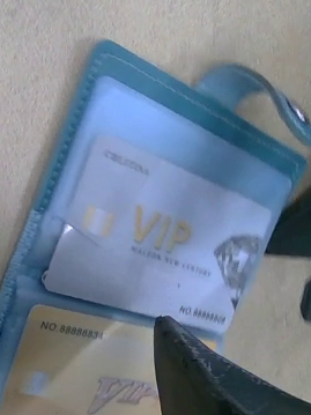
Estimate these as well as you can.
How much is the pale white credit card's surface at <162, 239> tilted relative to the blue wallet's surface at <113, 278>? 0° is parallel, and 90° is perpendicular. 1°.
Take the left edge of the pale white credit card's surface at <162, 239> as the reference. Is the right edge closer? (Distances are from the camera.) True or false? False.
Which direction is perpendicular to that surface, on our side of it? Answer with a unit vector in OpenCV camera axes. x=0.50, y=0.13, z=-0.85
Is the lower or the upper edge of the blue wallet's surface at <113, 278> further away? Lower.
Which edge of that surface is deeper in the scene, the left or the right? Right.
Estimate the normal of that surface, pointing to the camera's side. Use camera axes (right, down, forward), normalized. x=0.49, y=0.12, z=-0.86
